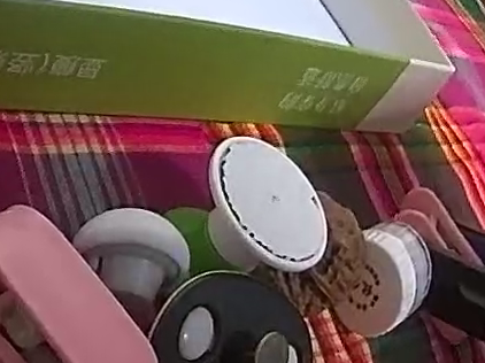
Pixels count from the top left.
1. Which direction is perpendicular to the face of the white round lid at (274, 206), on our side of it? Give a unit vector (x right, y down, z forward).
x=0.57, y=-0.58, z=-0.59
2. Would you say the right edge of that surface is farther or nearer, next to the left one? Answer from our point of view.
Farther
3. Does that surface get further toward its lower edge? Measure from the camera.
No
